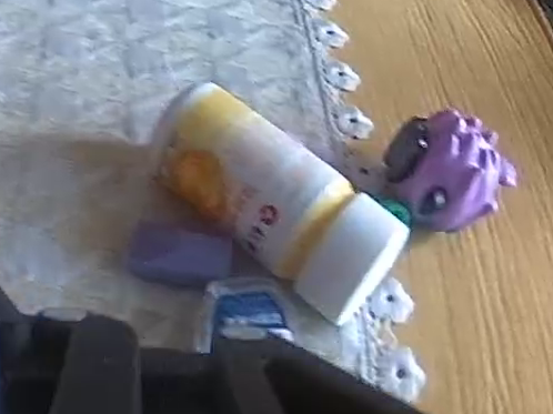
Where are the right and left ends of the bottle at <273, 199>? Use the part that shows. <381, 285> and <162, 115>
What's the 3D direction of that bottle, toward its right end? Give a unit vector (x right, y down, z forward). x=0.77, y=0.58, z=-0.25
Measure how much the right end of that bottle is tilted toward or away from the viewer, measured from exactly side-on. toward by 15 deg
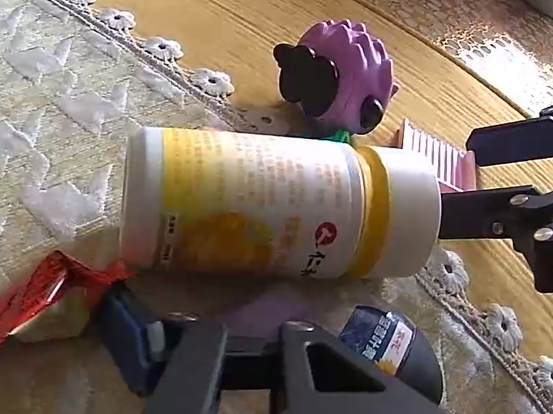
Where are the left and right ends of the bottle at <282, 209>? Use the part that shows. <122, 194> and <439, 222>
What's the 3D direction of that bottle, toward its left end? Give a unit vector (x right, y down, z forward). x=-0.95, y=-0.09, z=-0.30
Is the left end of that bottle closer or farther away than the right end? closer
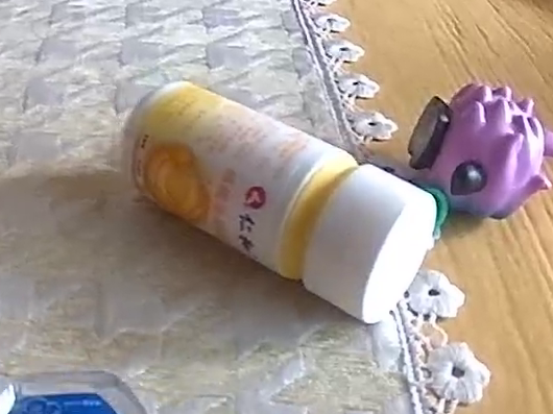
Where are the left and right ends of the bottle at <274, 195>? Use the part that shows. <127, 120> and <417, 275>
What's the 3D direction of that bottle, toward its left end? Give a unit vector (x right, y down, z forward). x=-0.79, y=-0.42, z=0.44
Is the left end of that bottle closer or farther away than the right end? farther away
